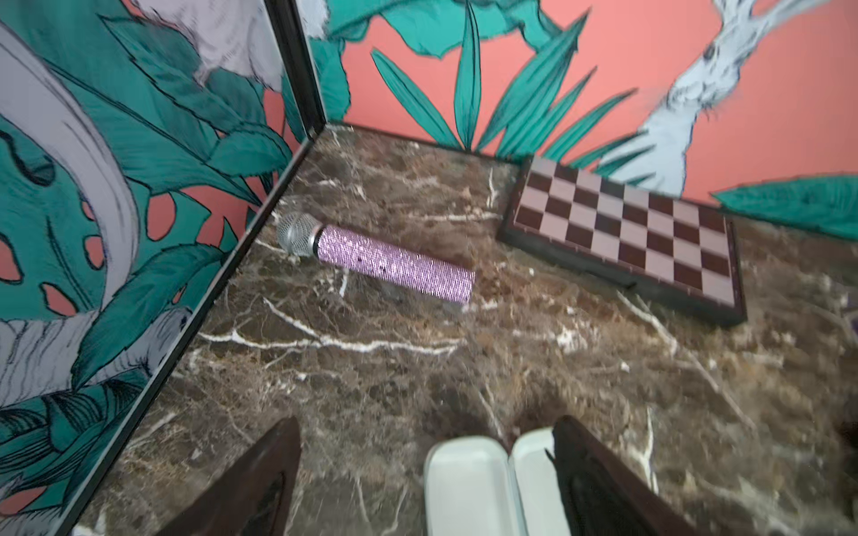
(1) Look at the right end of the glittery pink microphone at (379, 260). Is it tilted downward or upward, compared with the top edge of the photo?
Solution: Down
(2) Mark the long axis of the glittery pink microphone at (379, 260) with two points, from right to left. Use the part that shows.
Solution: (472, 291) and (277, 226)
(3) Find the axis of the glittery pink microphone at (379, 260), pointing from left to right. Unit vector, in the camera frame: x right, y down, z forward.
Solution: [0.95, 0.30, -0.03]
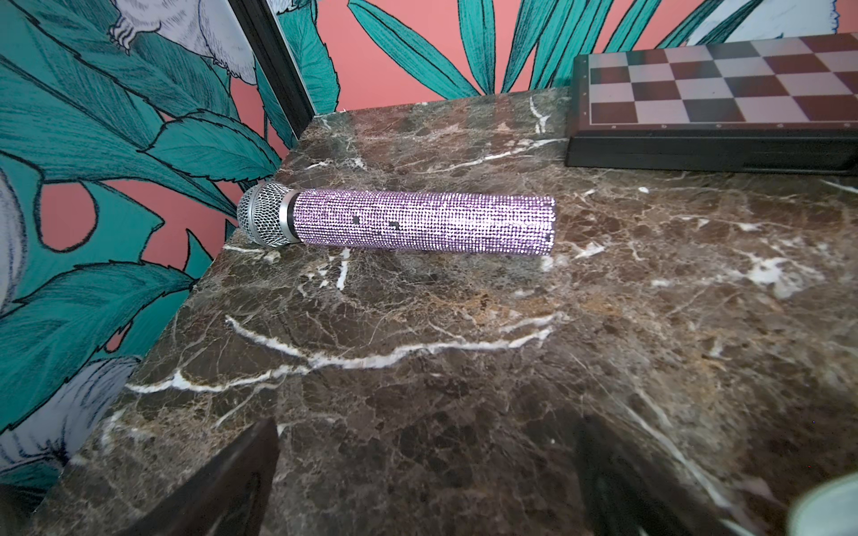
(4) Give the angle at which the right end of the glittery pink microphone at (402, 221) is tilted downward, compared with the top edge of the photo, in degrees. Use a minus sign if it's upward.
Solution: 3
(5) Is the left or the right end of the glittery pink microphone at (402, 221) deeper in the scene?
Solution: Left
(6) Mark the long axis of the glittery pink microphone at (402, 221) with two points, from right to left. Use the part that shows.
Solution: (554, 230) and (237, 211)
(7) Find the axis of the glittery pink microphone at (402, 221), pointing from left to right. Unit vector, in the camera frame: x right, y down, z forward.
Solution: [0.98, 0.09, -0.20]
